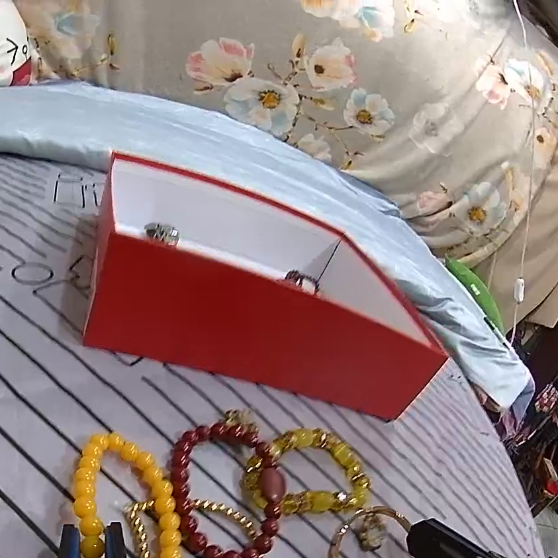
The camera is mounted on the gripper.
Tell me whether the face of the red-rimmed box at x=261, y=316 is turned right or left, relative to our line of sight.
right

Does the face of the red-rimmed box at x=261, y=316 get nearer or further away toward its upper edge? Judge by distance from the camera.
nearer

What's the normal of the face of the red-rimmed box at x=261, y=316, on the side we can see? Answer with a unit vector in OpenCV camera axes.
(0.28, 0.52, -0.81)

